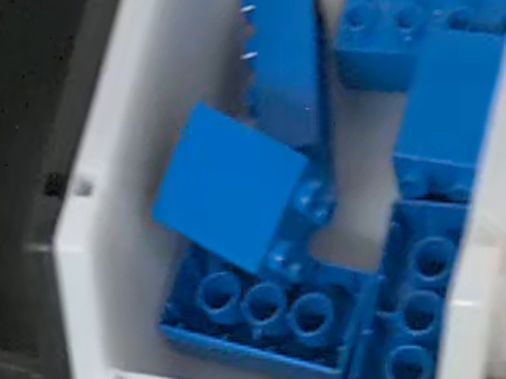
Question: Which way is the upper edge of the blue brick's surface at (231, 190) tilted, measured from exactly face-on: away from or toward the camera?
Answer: Away.

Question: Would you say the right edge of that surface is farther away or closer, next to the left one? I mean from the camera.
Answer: Closer.

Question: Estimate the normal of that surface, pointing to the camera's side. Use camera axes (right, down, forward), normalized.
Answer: x=-0.21, y=-0.27, z=-0.94

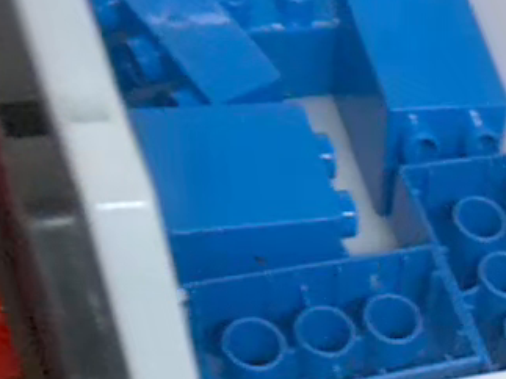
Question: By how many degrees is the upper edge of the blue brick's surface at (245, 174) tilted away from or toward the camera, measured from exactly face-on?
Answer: 43 deg away.

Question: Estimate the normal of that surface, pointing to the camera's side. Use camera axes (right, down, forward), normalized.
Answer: x=0.05, y=-0.68, z=-0.73

